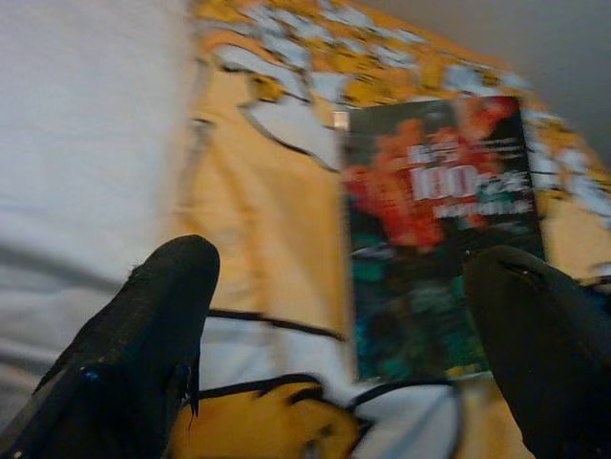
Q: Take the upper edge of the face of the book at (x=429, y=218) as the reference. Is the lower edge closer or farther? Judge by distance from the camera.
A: closer
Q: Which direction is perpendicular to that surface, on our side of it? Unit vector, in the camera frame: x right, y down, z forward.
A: x=-0.06, y=-0.19, z=-0.98
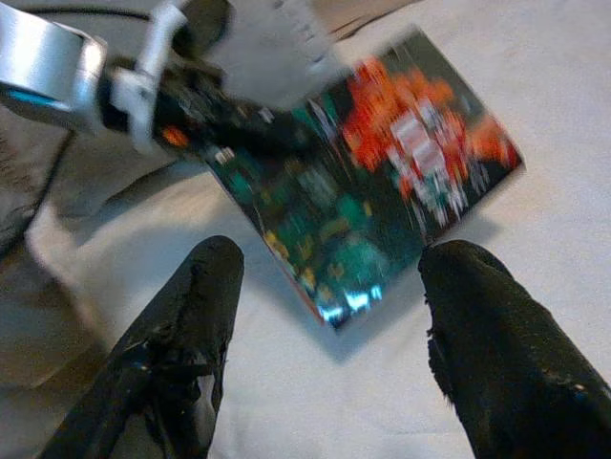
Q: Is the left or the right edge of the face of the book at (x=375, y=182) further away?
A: right
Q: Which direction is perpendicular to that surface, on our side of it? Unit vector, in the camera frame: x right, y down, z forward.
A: x=0.13, y=-0.16, z=-0.98
